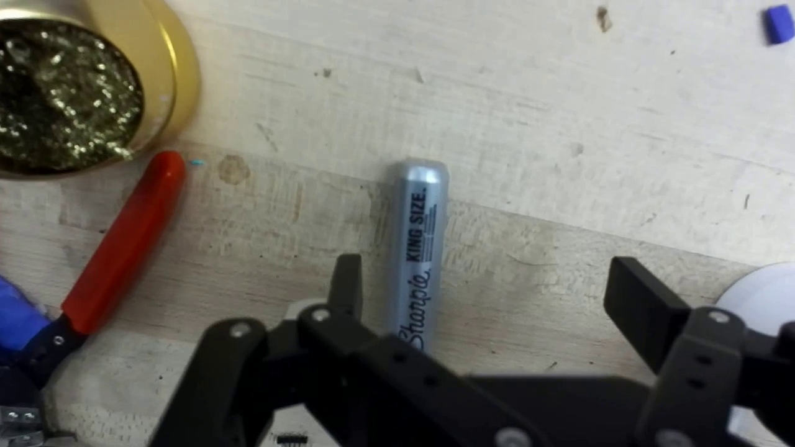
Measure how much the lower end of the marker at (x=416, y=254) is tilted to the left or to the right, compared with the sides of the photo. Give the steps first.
Ends: lower (x=409, y=350); upper (x=422, y=160)
Result: 4° left.
